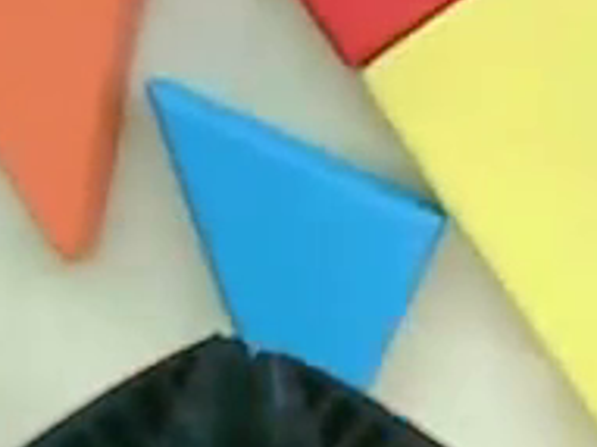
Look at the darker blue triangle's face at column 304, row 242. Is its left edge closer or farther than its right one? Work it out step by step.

Normal (right, down, forward): x=-0.31, y=0.11, z=-0.94
Result: Farther

